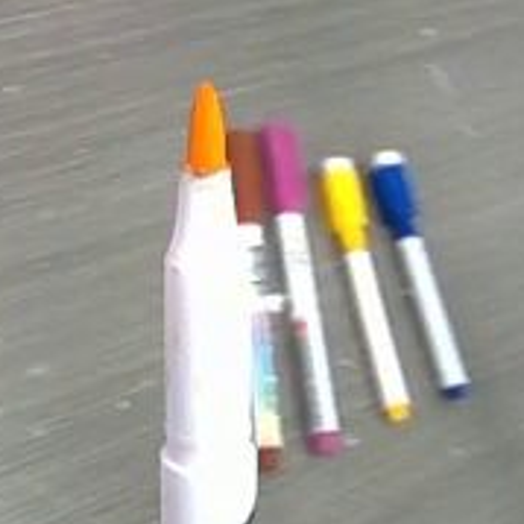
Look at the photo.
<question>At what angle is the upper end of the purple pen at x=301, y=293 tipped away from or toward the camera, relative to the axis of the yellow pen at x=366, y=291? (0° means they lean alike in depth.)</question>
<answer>5 deg away</answer>
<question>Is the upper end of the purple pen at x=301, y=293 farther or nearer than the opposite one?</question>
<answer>farther</answer>
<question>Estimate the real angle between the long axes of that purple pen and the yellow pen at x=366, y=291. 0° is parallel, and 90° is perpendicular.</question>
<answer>7 deg</answer>
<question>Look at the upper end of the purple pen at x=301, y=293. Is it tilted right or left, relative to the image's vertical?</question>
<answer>left</answer>
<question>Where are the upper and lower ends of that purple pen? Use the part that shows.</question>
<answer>x=274, y=123 and x=327, y=455</answer>
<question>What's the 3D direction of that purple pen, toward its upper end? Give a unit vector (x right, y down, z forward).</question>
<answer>(-0.15, -0.91, 0.39)</answer>
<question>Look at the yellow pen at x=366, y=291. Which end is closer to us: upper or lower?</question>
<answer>lower</answer>
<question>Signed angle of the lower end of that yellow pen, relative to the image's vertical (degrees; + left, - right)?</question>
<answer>-14</answer>
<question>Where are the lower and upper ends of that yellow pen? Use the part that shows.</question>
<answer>x=399, y=421 and x=331, y=157</answer>
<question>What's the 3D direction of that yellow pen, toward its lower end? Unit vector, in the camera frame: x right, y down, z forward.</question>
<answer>(0.23, 0.92, -0.32)</answer>
